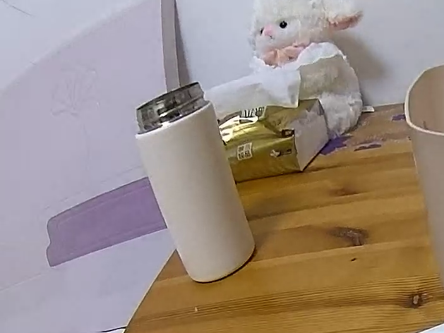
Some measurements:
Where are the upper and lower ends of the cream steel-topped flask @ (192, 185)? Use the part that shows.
(165, 93) and (227, 276)
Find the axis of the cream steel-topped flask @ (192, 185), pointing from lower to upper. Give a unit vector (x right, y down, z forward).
x=-0.32, y=-0.90, z=-0.30
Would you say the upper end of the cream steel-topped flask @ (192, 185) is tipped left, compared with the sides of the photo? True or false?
True.
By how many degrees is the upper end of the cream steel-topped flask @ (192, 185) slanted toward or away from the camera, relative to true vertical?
1° toward the camera.
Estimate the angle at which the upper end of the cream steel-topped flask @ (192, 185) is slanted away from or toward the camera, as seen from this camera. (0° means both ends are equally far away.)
19° toward the camera.
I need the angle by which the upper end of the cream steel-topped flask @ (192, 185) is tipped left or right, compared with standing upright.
0°.
